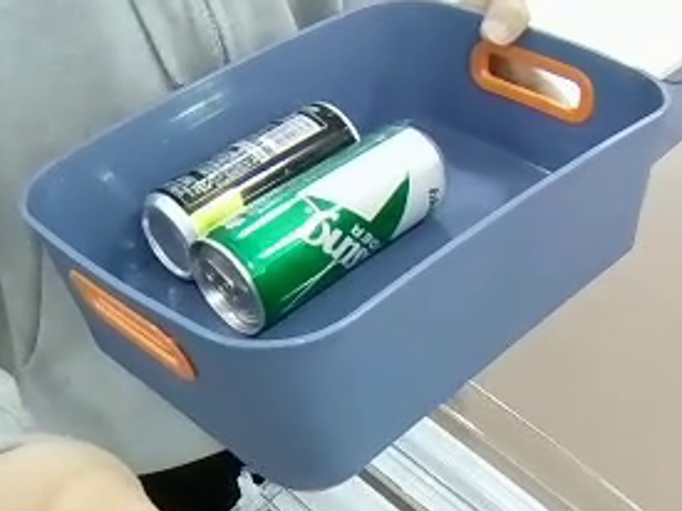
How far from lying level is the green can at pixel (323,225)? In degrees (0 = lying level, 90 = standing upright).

1 degree

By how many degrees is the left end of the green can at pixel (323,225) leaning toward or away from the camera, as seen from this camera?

31 degrees toward

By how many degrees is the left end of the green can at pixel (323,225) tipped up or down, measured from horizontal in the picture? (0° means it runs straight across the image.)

36 degrees down

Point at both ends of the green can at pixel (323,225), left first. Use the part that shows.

(213,307) and (435,145)

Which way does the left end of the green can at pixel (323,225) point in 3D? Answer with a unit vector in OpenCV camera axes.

(-0.69, 0.53, -0.49)

